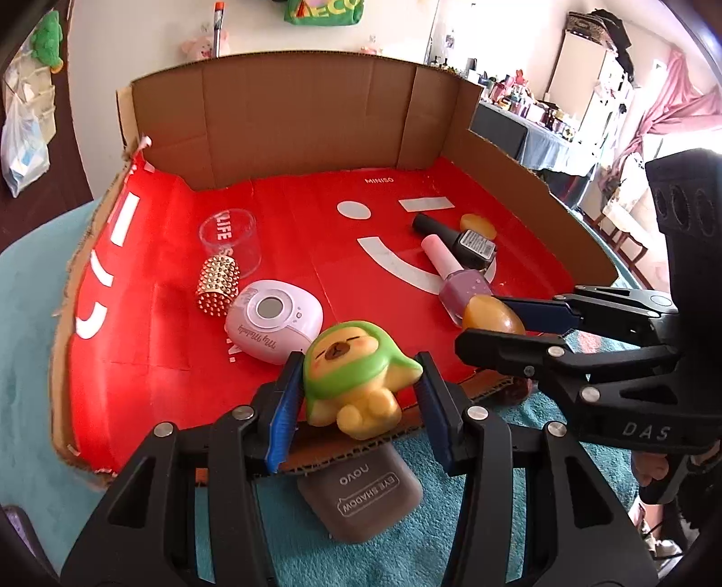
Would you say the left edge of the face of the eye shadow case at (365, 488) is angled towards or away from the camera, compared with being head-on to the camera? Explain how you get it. Normal (right, down, forward): (0.18, -0.59, -0.79)
Result: towards the camera
